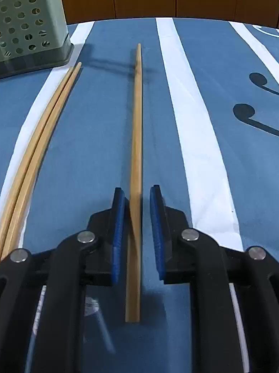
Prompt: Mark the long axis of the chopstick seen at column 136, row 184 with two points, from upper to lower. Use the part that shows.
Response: column 139, row 43 and column 133, row 322

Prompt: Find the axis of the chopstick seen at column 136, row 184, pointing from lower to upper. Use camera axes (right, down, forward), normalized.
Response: (0.01, -0.89, 0.46)

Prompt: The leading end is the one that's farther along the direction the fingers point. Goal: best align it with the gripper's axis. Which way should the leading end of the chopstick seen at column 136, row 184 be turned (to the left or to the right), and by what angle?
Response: turn it 1 degree left

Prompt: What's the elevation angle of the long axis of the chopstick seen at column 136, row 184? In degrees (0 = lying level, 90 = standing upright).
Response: 1 degree

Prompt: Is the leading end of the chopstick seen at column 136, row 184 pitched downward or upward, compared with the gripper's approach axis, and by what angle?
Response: 36 degrees up

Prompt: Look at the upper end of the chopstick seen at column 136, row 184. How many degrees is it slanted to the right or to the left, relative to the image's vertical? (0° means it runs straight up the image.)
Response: 1 degree right

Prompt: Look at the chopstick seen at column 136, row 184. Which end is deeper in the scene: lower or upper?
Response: upper

